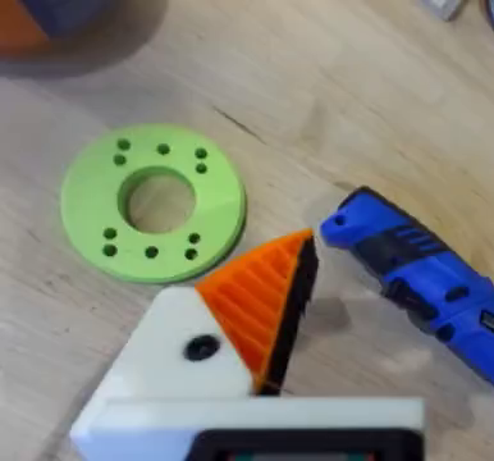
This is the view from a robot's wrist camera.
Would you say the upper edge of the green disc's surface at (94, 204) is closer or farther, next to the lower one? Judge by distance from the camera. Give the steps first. Normal (right, down, forward): (0.01, -0.16, -0.99)
Result: Farther.
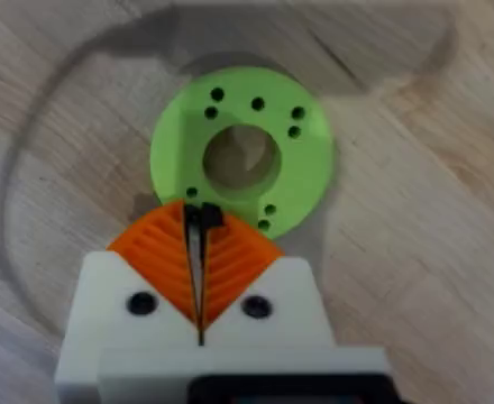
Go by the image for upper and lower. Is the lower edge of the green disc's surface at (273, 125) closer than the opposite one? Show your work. Normal (right, down, forward): (0.11, 0.33, -0.94)
Result: No.
